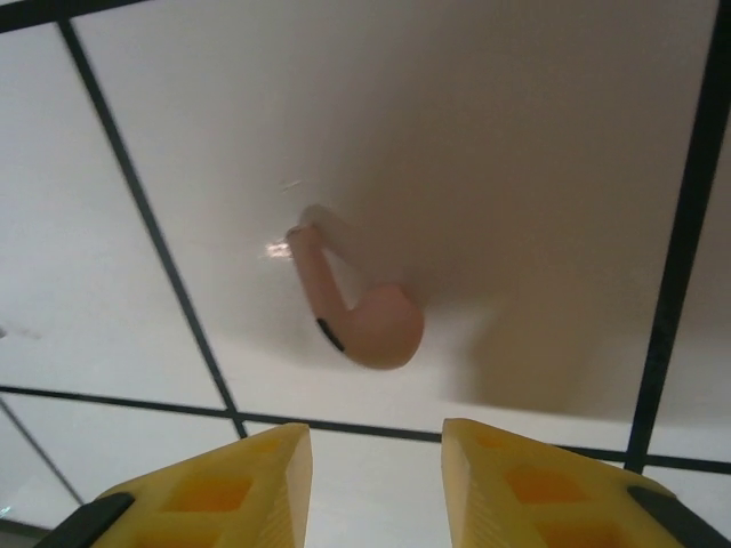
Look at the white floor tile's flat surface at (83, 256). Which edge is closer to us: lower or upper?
upper

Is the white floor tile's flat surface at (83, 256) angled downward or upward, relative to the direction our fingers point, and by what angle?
6° down

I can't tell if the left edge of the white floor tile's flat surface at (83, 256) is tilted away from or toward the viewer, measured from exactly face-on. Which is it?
away

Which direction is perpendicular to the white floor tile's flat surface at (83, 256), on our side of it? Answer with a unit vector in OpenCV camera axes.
[-0.26, 0.52, -0.81]

